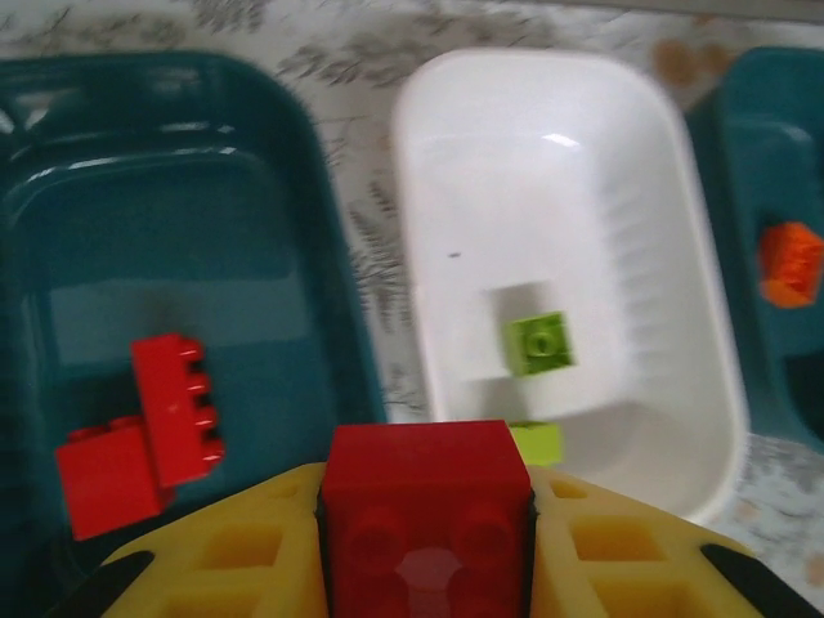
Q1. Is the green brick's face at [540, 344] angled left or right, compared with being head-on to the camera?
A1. right

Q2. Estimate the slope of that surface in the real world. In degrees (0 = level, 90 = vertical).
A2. 4°

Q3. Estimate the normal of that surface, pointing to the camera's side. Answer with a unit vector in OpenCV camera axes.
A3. [0.19, -0.12, -0.97]

